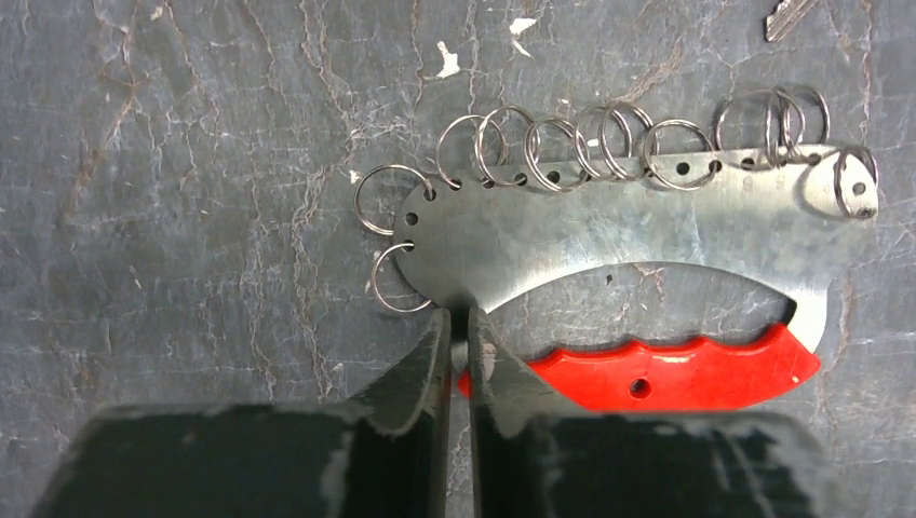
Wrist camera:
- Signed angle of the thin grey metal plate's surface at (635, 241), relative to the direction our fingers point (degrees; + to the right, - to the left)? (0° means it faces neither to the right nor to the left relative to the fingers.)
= -1
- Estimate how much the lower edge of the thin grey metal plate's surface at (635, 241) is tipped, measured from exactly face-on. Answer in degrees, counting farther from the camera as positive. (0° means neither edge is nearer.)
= 6
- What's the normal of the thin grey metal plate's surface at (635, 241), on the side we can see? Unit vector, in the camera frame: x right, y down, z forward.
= [-0.03, 0.14, -0.99]
